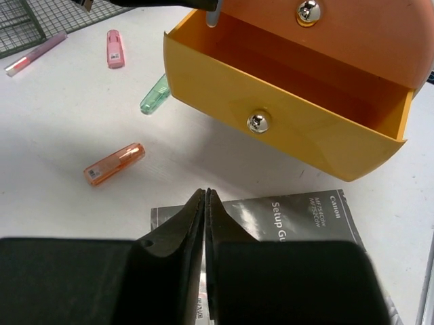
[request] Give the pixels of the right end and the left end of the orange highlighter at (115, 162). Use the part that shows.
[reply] (142, 146) and (86, 179)
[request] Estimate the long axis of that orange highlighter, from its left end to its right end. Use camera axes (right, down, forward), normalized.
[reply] x=0.75, y=-0.53, z=0.38
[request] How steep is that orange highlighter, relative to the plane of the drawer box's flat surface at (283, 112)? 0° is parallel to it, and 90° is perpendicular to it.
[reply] 69°
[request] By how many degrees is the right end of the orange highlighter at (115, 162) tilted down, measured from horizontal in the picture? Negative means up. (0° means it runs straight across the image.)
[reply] -31
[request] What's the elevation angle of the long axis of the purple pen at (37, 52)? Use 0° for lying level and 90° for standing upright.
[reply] 1°
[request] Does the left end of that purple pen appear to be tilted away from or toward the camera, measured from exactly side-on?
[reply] toward
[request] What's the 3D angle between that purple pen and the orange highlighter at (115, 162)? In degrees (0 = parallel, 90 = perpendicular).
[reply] 15°
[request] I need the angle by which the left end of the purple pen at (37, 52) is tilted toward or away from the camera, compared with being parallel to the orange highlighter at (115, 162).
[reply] toward by 9°
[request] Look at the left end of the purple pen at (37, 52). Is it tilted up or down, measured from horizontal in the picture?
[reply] down
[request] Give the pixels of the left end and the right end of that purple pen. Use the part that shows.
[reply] (6, 73) and (66, 33)
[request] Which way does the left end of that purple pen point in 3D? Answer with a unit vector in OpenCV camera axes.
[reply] x=-0.58, y=0.72, z=-0.38
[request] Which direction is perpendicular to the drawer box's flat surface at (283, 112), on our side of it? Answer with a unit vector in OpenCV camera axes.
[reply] x=-0.48, y=0.75, z=-0.46
